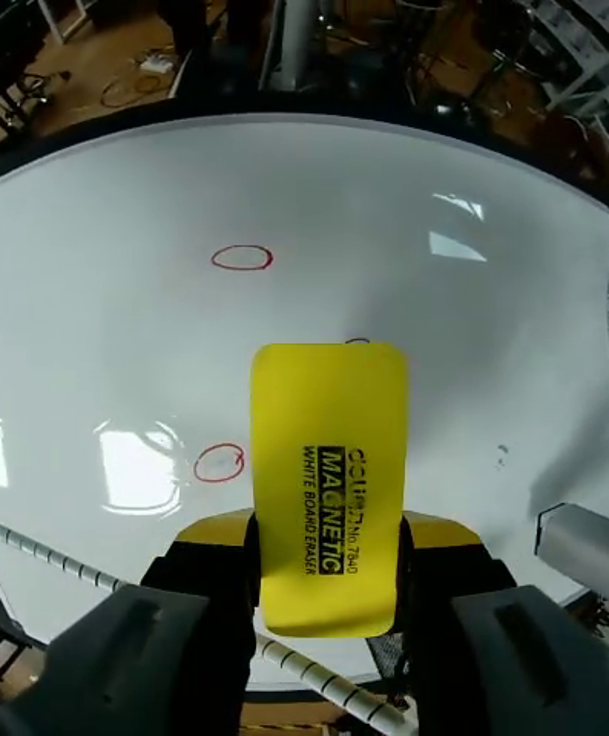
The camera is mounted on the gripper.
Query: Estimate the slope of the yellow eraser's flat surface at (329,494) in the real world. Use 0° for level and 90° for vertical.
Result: 10 deg
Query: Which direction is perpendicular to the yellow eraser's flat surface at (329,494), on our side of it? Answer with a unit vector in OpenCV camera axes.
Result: (-0.10, -0.10, -0.99)
